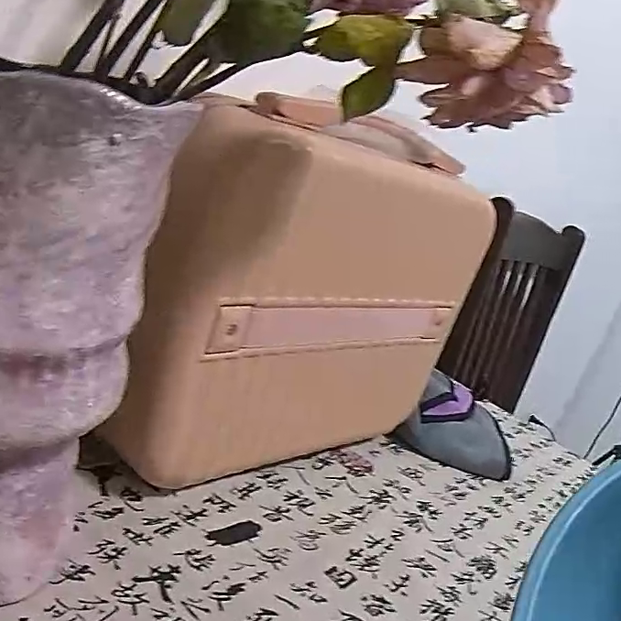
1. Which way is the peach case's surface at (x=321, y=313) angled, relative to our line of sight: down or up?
down
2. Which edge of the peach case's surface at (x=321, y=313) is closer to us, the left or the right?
left
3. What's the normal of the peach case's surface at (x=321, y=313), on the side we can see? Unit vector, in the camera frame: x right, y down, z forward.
(0.68, 0.43, -0.60)
